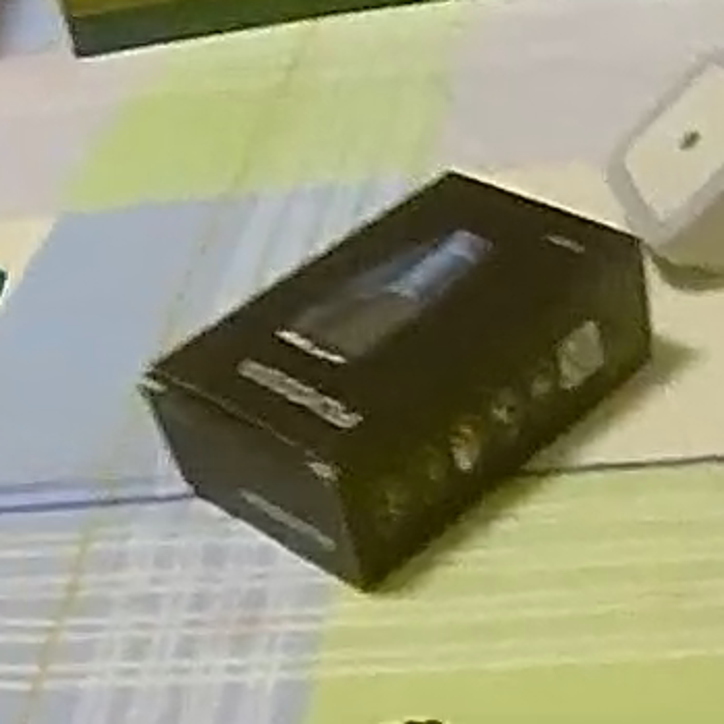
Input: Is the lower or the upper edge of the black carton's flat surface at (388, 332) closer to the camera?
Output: Lower.
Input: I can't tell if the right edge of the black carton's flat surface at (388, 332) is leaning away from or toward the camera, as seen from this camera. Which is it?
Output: Toward.
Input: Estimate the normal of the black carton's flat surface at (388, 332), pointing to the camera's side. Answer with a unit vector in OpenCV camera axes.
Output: (-0.16, -0.79, -0.59)
